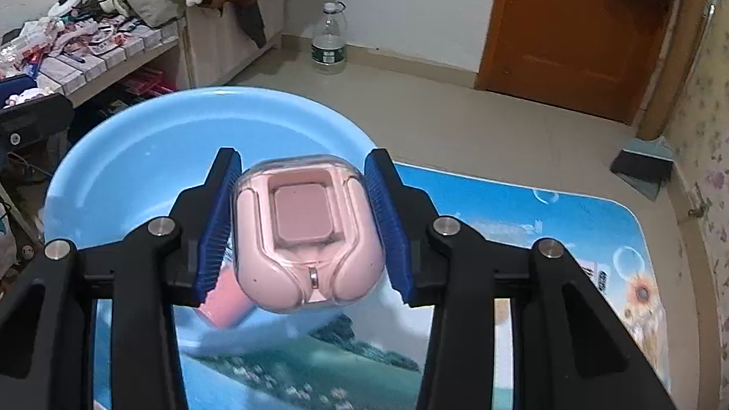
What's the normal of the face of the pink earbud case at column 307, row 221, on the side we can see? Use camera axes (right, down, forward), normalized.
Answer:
x=0.14, y=-0.48, z=-0.86
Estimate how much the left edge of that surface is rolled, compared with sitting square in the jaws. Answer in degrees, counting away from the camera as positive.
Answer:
0
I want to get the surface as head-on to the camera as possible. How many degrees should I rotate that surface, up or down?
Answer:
Turn it 26 degrees down
